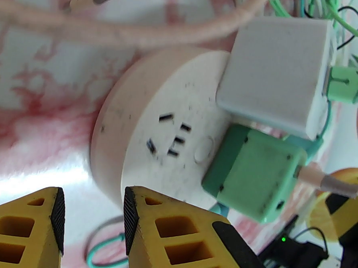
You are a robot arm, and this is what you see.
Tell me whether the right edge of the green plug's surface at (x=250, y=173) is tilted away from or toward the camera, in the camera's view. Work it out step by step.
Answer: Normal (right, down, forward): x=-0.58, y=-0.24, z=-0.77
Result: Toward
